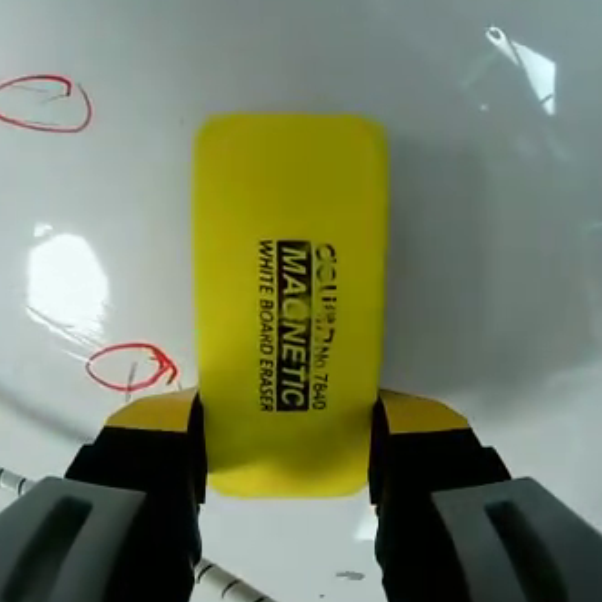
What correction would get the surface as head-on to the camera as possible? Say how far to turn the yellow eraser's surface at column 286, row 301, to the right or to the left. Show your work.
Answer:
Normal (right, down, forward): (0.07, 0.17, -0.98)
Result: turn it to the left by 2°
